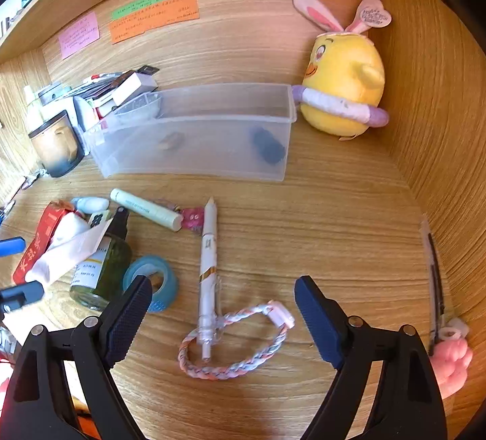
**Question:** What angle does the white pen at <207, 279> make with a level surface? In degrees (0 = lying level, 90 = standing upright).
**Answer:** 2 degrees

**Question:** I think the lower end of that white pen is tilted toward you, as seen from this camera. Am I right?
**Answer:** yes

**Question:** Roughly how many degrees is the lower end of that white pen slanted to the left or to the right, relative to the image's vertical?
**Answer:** 1 degree to the left

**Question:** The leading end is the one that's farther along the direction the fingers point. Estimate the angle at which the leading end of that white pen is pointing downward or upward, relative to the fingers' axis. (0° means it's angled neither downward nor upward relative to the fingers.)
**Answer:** 32 degrees upward

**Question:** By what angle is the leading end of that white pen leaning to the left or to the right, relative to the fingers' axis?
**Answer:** 1 degree to the left

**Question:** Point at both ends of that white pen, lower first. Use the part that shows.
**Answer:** <206, 361> and <210, 197>

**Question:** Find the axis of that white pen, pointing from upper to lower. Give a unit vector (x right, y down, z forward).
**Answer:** x=0.08, y=0.71, z=-0.69

